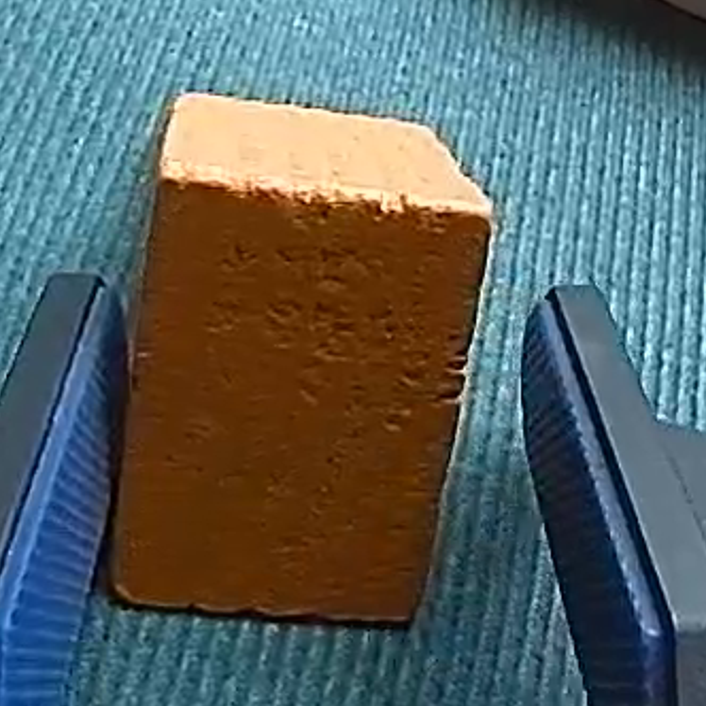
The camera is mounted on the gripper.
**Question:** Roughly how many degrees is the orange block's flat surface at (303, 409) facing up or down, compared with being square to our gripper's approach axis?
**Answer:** Up by 10 degrees.

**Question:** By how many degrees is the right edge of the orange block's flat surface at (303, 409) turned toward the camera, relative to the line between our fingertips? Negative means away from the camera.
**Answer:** -3

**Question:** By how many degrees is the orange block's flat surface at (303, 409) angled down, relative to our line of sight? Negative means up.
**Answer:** 25

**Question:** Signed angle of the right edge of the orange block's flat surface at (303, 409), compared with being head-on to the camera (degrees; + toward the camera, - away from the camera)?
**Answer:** -3

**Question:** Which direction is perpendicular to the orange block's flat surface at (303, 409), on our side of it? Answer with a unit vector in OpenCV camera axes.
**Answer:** (0.09, 0.37, -0.92)

